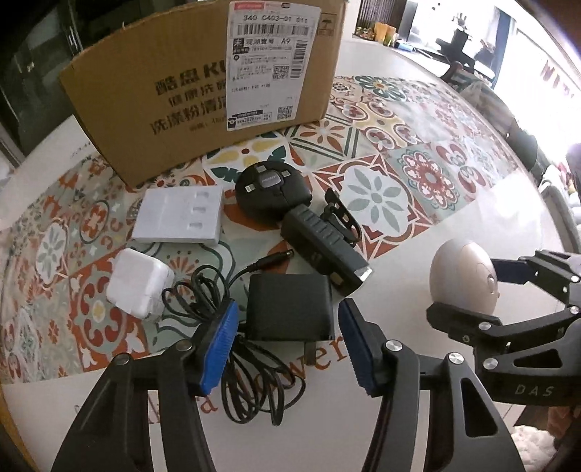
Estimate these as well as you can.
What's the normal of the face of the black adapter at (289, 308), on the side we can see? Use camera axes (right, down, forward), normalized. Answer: [0.06, -0.55, -0.83]
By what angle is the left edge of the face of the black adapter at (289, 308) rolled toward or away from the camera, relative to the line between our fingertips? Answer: 2° toward.
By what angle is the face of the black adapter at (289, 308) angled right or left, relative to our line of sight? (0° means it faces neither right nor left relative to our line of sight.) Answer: 4° right.
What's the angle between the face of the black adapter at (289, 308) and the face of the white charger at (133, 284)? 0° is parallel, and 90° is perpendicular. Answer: 8°.
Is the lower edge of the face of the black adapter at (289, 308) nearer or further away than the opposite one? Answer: Nearer.
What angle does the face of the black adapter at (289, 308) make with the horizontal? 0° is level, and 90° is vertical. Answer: 8°.
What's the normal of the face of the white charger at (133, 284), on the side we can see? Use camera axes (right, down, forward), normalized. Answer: [0.05, -0.43, -0.90]
